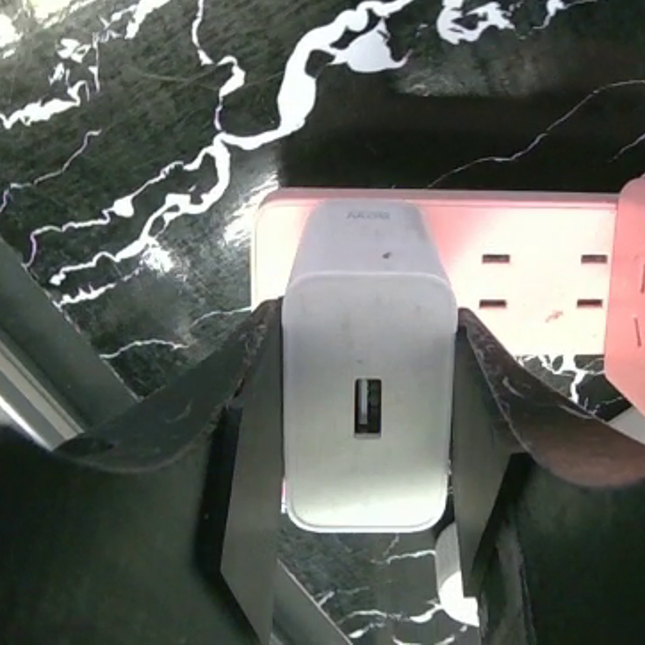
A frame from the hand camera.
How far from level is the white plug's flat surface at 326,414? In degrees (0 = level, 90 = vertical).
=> 12°
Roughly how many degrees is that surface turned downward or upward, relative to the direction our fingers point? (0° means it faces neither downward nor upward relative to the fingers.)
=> up by 38°
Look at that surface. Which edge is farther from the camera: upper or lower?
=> lower
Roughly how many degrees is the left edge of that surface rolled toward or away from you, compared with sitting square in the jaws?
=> toward by 2°
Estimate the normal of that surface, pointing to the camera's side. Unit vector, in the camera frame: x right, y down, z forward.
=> x=-0.04, y=0.34, z=-0.94
